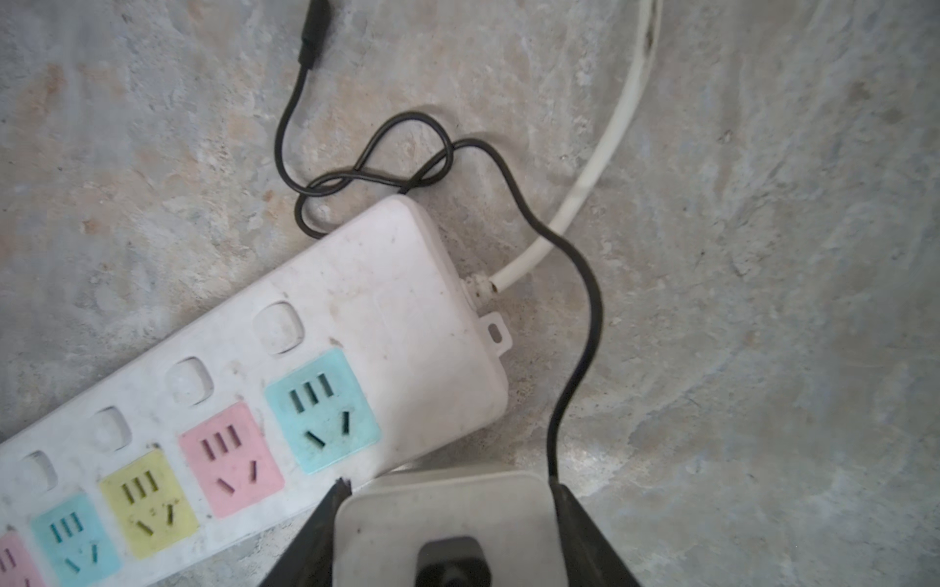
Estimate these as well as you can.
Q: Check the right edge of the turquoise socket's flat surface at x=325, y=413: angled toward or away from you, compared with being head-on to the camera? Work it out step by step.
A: Normal (right, down, forward): x=-0.10, y=0.04, z=-0.99
Result: Toward.
